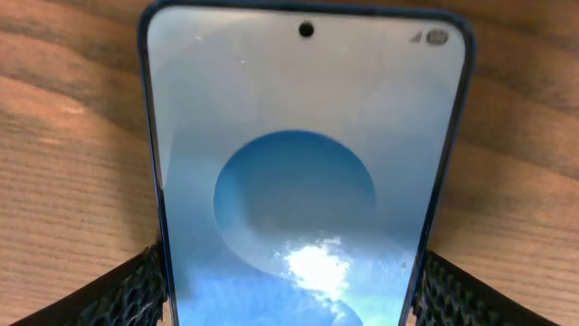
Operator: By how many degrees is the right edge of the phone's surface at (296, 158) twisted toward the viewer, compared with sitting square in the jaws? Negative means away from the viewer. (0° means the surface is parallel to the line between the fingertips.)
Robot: 1
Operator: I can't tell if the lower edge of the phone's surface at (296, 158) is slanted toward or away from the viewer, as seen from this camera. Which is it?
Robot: away from the viewer
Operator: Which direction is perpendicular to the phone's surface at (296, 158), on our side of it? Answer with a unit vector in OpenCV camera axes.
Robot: x=-0.04, y=0.34, z=-0.94
